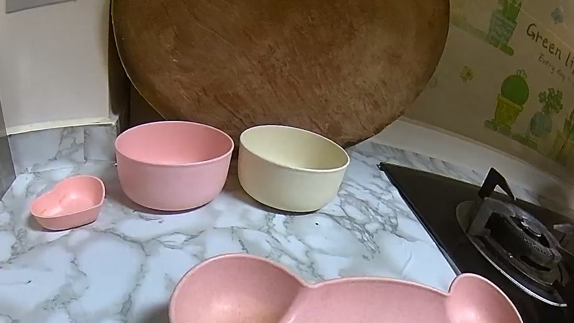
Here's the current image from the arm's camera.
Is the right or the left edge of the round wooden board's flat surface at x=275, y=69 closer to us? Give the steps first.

Normal (right, down, forward): [0.31, 0.50, -0.81]
Result: The left edge.

